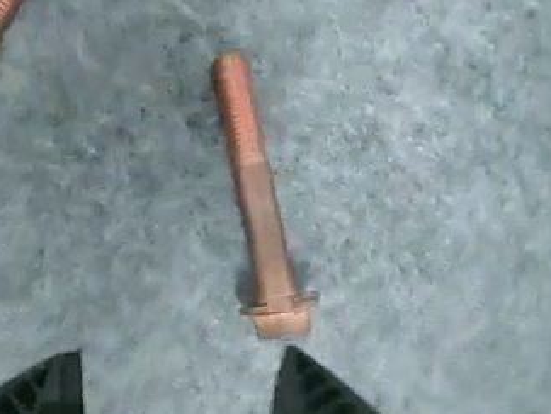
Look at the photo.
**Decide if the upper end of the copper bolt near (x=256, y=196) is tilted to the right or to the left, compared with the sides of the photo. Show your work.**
Ends: upper (x=227, y=52); lower (x=285, y=338)
Result: To the left.

